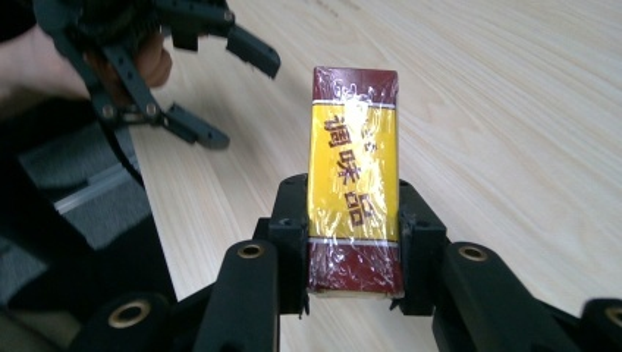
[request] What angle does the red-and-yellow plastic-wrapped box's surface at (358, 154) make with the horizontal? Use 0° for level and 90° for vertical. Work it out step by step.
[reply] Normal (right, down, forward): x=-0.03, y=-0.25, z=-0.97
Up: x=-0.18, y=-0.53, z=-0.83
Result: 20 deg
